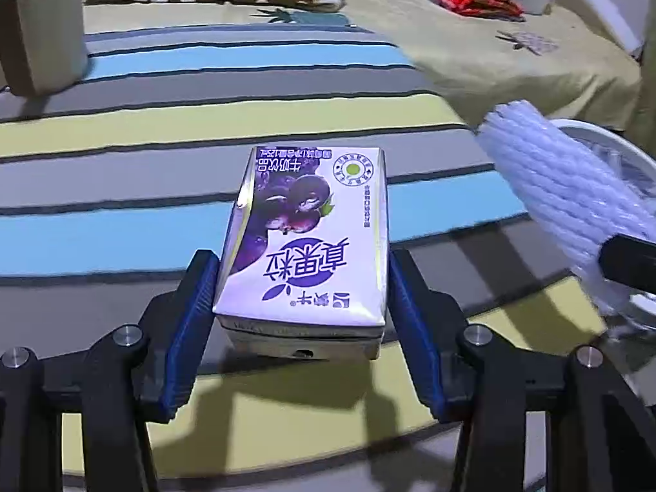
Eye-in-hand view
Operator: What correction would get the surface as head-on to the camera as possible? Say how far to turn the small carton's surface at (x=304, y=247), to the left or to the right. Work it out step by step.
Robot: Normal (right, down, forward): x=-0.01, y=-0.55, z=-0.84
Result: Turn it 4 deg to the right.
